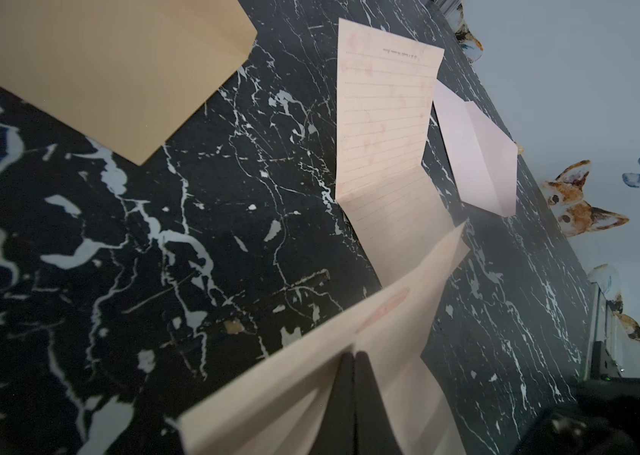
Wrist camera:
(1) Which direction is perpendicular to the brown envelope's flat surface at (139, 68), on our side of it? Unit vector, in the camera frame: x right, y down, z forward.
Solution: (0.48, -0.32, -0.82)
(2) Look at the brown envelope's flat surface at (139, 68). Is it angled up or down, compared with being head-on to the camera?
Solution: up
